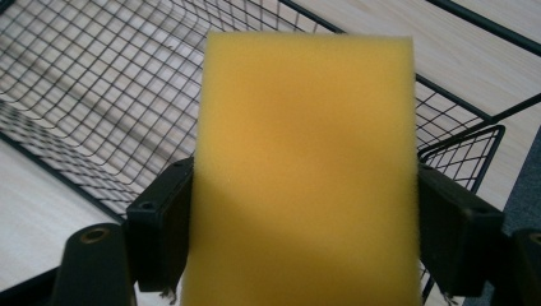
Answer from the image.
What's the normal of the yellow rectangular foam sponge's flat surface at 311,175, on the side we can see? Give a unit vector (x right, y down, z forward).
[-0.01, -0.14, -0.99]
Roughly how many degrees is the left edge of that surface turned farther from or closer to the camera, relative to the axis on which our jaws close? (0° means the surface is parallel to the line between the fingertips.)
farther from the camera by 1°
